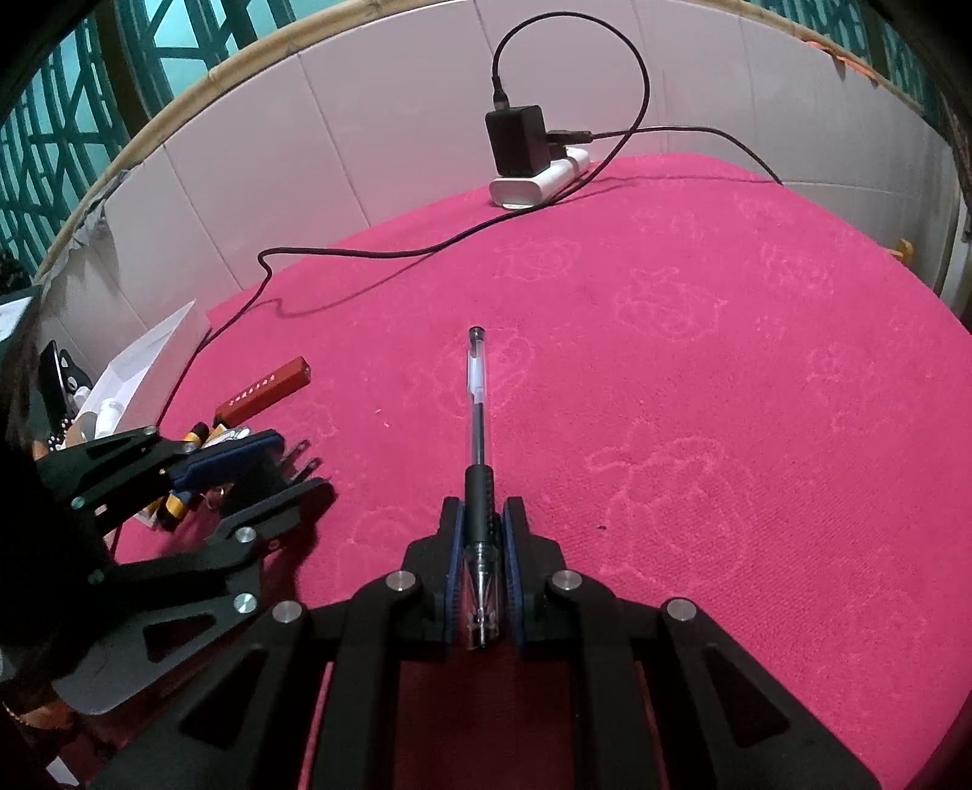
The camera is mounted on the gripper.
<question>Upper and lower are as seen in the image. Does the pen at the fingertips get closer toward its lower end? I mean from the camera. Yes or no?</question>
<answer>yes</answer>
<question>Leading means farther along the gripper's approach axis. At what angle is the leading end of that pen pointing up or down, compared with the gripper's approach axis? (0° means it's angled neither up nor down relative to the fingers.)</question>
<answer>up by 32°</answer>
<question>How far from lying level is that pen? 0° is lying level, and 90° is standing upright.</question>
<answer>3°</answer>
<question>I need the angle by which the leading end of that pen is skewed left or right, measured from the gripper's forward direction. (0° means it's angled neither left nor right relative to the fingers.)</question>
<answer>left by 2°</answer>
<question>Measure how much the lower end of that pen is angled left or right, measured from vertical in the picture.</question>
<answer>right by 2°</answer>
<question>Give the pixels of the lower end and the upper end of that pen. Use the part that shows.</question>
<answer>[484, 648] and [475, 326]</answer>
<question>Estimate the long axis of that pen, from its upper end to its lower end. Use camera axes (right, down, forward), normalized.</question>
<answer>(0.04, 0.71, -0.71)</answer>
